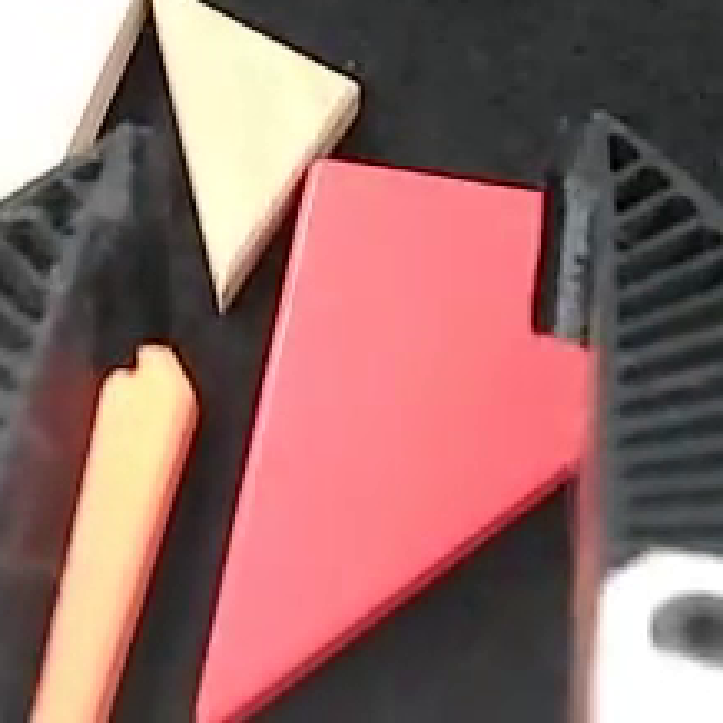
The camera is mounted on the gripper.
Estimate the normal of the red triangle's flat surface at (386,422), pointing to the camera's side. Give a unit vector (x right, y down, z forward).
[-0.01, -0.31, -0.95]
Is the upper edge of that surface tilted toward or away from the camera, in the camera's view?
Away.
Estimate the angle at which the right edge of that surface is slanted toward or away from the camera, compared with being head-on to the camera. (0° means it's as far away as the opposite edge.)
1 degree away.
